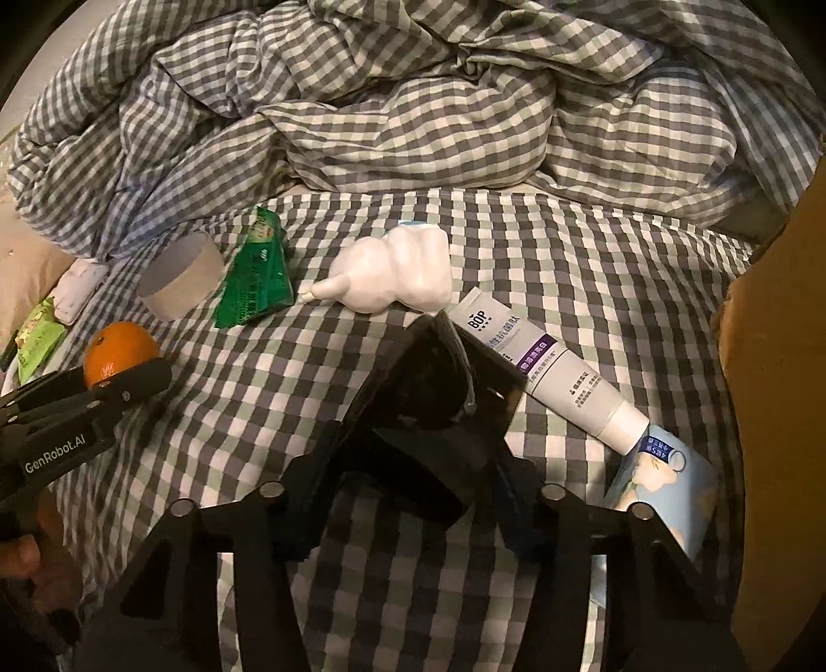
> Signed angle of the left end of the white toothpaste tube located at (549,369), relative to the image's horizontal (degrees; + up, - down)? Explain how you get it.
Ends: left (458,297); right (635,444)
Result: 40
